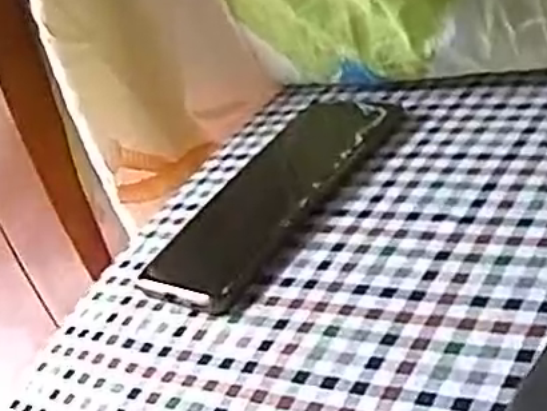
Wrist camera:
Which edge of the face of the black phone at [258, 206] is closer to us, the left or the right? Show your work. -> Normal (right, down, forward): (-0.41, -0.80, -0.45)
Result: The right edge
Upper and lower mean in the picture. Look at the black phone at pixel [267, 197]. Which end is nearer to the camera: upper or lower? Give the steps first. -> Ends: upper [382, 86]; lower [162, 314]
Axis, lower to upper (right, down, forward): (0.63, -0.60, 0.49)
Result: The lower end
